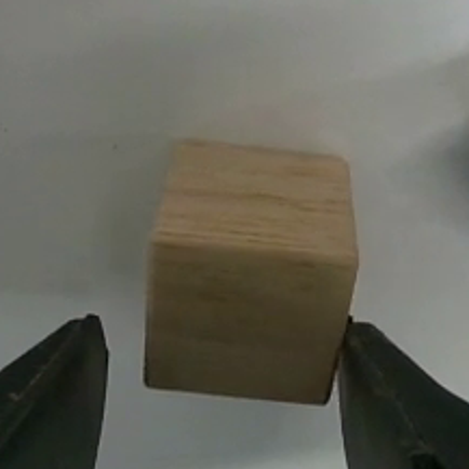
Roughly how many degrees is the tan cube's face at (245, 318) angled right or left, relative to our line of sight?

4 degrees left

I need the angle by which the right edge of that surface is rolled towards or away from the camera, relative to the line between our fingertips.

3 degrees towards the camera

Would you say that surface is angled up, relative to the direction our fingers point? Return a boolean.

True

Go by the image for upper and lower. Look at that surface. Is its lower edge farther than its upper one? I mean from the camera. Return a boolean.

True

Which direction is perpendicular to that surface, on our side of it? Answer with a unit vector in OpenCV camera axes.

[-0.07, 0.54, -0.84]

